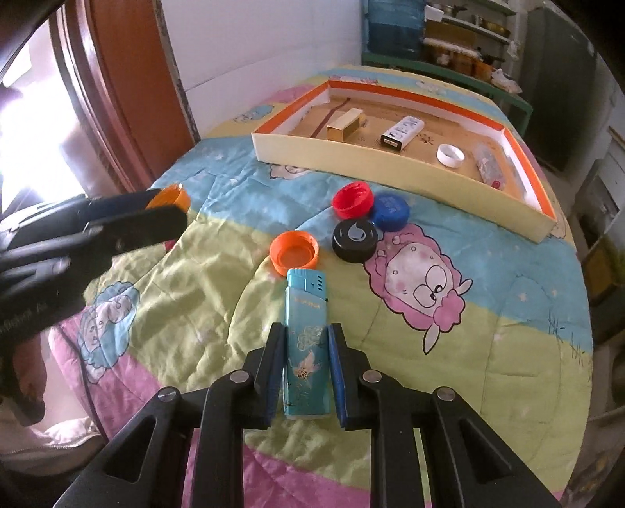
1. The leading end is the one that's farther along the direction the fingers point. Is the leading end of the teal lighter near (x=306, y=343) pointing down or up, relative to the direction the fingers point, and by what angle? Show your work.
Ends: upper (x=306, y=268); lower (x=307, y=418)
Axis, lower to upper (right, down, forward): (-0.02, -0.81, 0.59)
Fingers: (-0.02, -0.20, 0.98)
Result: up by 42°
